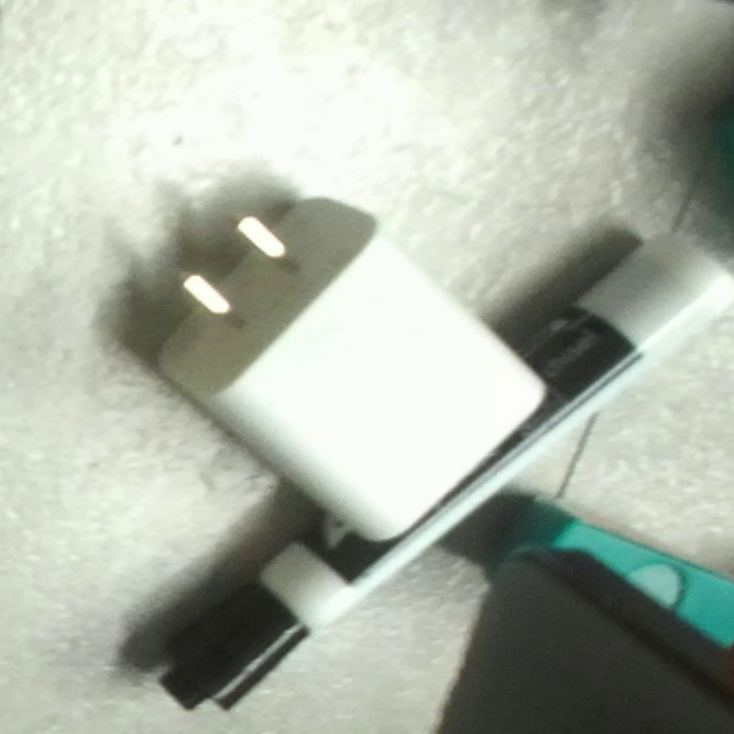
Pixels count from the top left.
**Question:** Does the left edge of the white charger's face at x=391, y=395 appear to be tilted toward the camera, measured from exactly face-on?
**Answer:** Yes.

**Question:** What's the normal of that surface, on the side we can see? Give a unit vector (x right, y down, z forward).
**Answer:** (0.54, 0.34, -0.77)

